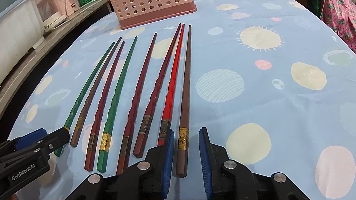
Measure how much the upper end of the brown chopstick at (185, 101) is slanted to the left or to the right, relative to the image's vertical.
Right by 3°.

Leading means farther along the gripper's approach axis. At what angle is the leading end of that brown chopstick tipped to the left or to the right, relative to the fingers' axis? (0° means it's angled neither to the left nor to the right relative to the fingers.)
Right by 2°.

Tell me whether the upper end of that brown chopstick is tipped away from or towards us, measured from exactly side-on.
Away.

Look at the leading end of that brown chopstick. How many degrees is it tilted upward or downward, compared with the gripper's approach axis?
Up by 33°.

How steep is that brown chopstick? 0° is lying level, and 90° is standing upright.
0°.

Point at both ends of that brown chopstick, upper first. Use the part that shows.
(190, 25) and (181, 178)

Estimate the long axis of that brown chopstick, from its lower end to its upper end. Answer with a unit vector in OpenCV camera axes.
x=0.07, y=-0.76, z=0.64

